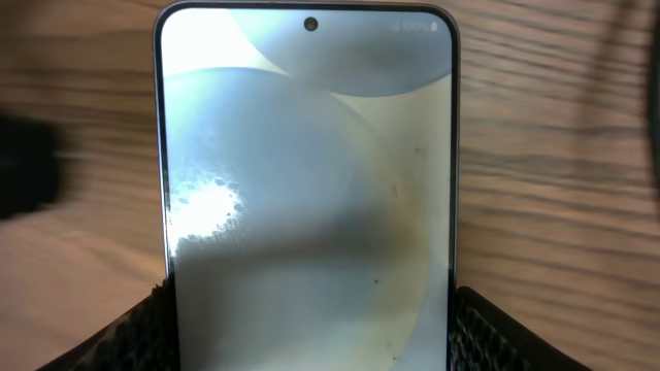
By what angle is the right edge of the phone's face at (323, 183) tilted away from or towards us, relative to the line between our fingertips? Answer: Away by 3°
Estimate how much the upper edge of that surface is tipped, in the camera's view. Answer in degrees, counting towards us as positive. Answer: 5
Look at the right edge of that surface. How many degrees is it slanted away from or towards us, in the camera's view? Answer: Away by 2°
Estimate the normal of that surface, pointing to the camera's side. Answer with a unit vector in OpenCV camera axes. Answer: [0.05, 0.09, -0.99]
